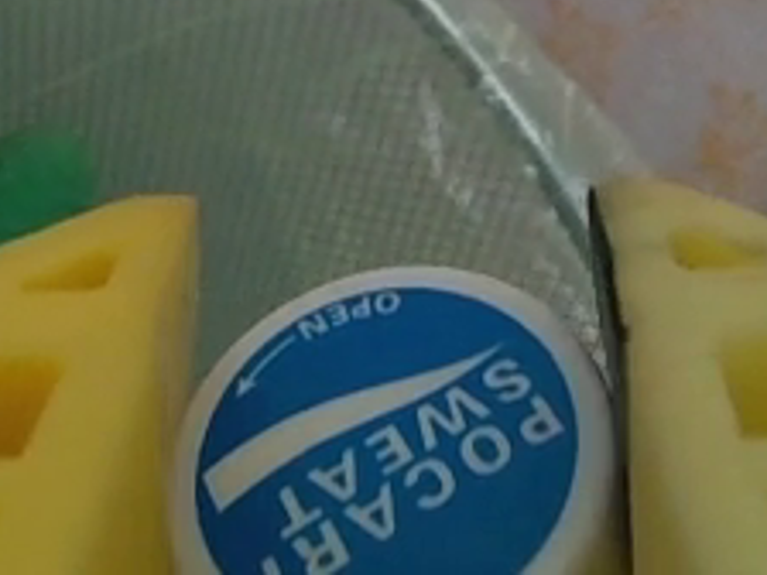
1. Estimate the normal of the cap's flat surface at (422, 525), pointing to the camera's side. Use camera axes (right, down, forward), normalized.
[-0.20, -0.42, -0.89]
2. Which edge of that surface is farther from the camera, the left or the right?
Left.
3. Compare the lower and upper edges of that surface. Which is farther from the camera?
Upper.
